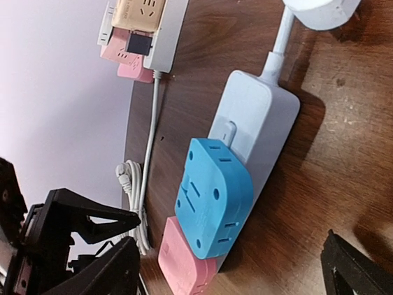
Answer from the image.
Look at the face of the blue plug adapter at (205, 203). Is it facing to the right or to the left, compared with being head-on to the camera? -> left
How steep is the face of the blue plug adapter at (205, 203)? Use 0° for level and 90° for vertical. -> 2°
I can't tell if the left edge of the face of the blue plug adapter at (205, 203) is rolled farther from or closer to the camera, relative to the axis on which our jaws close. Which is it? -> farther
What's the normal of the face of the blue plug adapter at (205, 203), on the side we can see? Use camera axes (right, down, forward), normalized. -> x=-0.90, y=-0.03, z=-0.43
